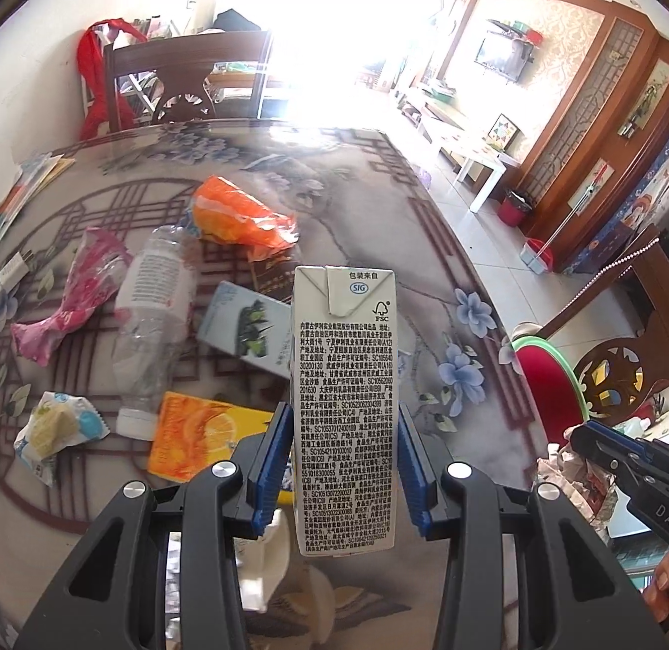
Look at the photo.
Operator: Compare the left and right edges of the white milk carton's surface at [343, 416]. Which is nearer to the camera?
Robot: The left edge
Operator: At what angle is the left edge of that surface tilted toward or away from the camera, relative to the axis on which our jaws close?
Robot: Toward the camera by 9°
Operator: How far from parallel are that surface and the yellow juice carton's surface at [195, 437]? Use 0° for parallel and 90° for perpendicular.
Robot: 24°
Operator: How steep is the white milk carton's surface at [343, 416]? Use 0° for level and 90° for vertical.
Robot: 25°
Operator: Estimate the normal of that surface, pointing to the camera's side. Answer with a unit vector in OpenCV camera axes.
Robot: [0.15, -0.14, -0.98]
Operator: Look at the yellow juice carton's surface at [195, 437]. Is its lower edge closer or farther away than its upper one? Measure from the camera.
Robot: Closer
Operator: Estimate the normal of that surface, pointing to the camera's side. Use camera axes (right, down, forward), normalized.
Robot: [0.25, -0.52, -0.82]
